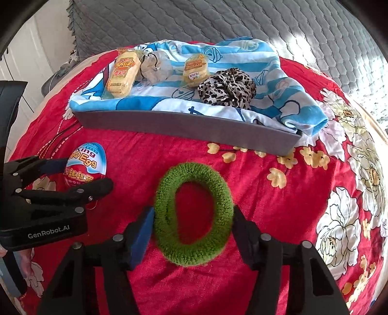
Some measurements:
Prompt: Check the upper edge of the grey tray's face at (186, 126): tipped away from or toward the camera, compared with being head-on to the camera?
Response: Toward

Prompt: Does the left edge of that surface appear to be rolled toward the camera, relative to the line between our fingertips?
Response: No

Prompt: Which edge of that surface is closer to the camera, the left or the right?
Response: Right

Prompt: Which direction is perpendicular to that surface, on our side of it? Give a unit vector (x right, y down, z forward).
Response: x=-0.23, y=0.80, z=-0.56

